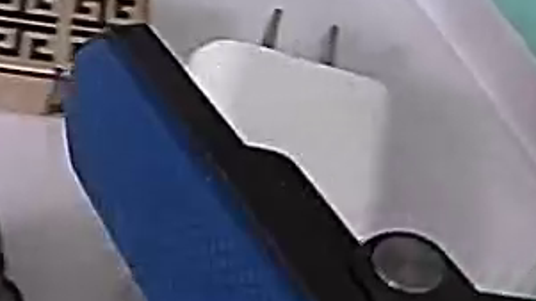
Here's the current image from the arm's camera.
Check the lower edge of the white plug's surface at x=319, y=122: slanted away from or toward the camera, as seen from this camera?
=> Toward the camera
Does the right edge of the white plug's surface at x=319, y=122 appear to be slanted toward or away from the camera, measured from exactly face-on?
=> Away from the camera
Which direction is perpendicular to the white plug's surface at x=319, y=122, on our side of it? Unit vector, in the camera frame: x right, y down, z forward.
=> x=0.37, y=-0.39, z=-0.85
